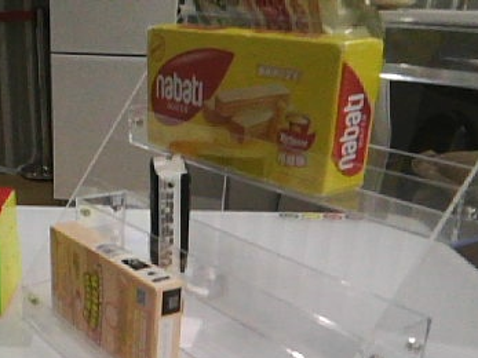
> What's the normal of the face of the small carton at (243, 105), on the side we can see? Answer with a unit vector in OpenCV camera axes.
[-0.75, 0.14, -0.65]
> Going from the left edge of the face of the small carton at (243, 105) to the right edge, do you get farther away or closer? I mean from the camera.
closer
